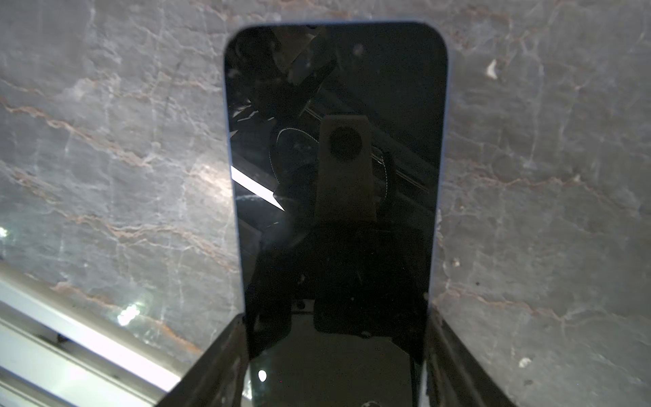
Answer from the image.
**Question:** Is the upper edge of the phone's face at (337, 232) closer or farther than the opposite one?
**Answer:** Closer.

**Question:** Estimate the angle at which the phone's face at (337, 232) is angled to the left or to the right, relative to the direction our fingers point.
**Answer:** To the left by 1 deg.

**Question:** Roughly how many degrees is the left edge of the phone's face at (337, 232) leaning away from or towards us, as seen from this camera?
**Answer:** 0 deg.

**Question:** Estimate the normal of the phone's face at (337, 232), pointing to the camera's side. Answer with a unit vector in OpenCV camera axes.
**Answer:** (-0.04, 0.18, -0.98)

